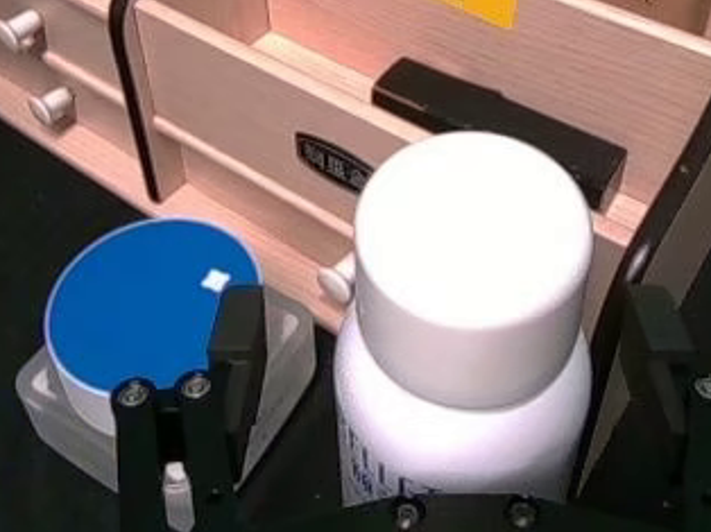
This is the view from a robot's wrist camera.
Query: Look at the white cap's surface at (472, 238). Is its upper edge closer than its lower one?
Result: no
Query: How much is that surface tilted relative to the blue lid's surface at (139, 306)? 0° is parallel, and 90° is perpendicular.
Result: 7°
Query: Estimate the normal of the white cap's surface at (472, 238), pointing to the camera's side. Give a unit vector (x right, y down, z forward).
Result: [-0.07, -0.51, -0.86]
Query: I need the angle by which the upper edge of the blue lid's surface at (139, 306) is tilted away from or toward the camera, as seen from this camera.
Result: away by 37°
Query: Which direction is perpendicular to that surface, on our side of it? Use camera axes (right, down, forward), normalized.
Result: [-0.05, -0.61, -0.79]
